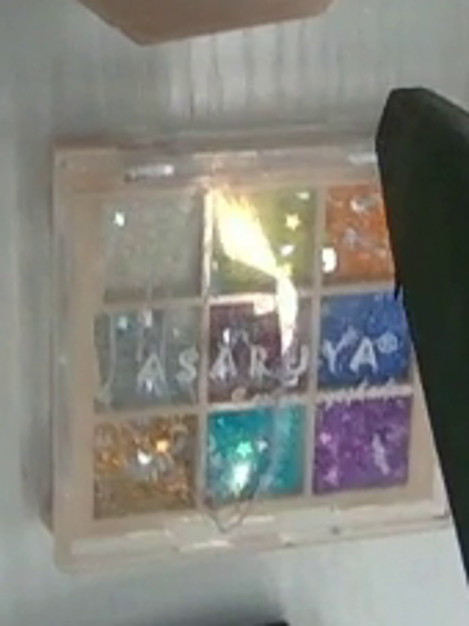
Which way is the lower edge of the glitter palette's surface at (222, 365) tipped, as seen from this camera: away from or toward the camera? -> Away
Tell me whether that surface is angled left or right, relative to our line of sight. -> Right
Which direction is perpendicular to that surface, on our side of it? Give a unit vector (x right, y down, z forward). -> x=0.27, y=0.39, z=-0.88
